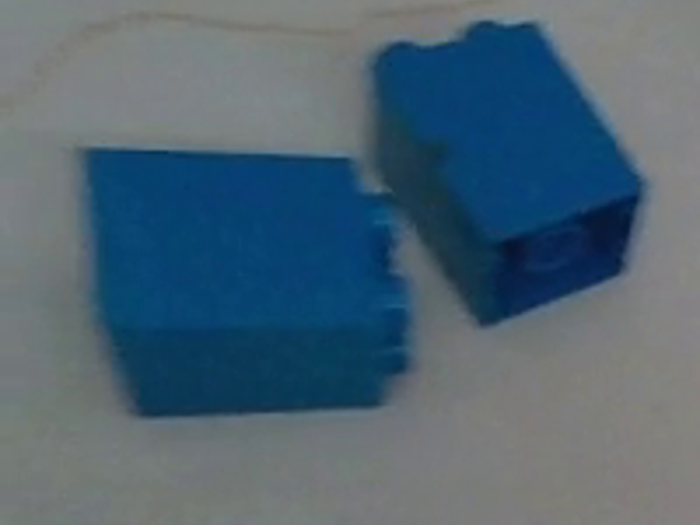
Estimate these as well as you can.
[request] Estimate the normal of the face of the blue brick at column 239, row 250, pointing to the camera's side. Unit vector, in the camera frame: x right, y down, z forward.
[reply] [0.00, -0.50, -0.87]
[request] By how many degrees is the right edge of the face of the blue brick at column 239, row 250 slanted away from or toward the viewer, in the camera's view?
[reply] Toward by 3°
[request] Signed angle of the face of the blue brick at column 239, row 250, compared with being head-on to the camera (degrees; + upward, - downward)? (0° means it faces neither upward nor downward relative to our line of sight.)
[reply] 30
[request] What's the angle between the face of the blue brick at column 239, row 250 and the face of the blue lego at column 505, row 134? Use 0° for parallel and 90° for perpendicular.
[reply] 2°
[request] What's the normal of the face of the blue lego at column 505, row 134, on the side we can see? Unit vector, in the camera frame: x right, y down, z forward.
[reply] [-0.01, -0.52, -0.86]
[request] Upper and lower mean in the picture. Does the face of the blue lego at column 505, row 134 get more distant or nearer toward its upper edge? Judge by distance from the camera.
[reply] More distant
